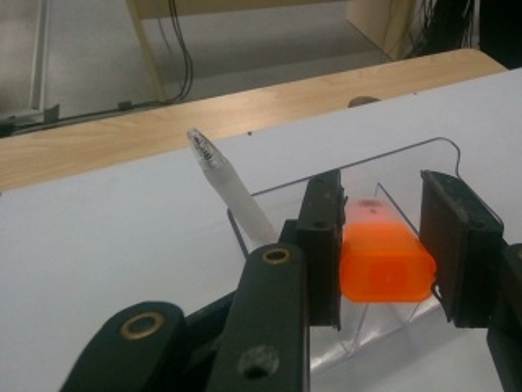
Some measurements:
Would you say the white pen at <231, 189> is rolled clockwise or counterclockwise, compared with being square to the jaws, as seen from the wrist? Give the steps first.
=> Ends: lower <270, 245>; upper <191, 129>
Axis, upper to lower (right, down, forward): x=0.49, y=0.78, z=0.40
Fingers: x=0.22, y=-0.30, z=0.93
Result: Counterclockwise
